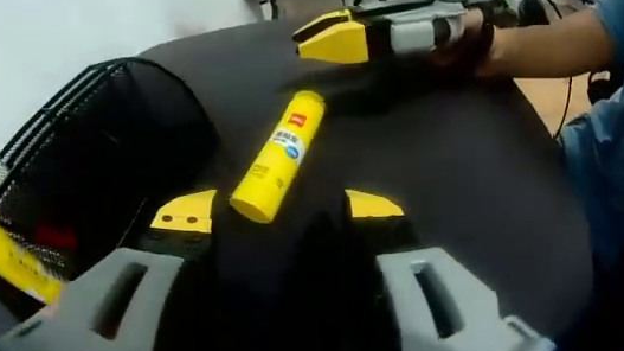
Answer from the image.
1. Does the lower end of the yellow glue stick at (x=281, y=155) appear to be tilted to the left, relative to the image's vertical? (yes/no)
Yes
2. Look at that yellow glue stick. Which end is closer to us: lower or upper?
The lower end
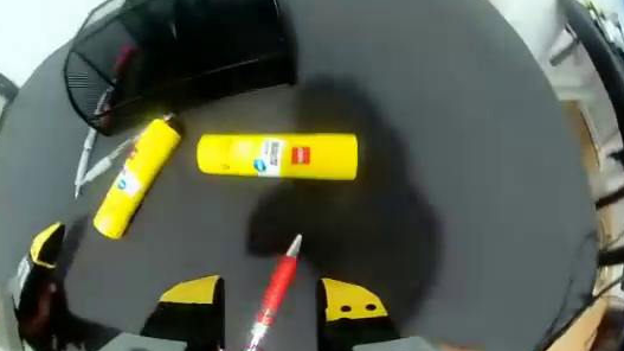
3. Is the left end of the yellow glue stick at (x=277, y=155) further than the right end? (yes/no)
Yes
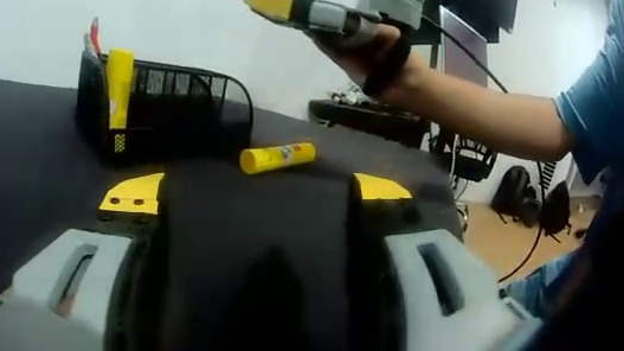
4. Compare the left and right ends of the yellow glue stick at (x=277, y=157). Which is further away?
The right end
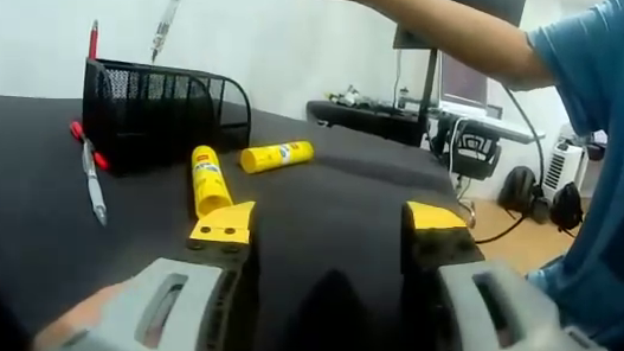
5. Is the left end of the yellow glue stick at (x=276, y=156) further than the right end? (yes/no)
No
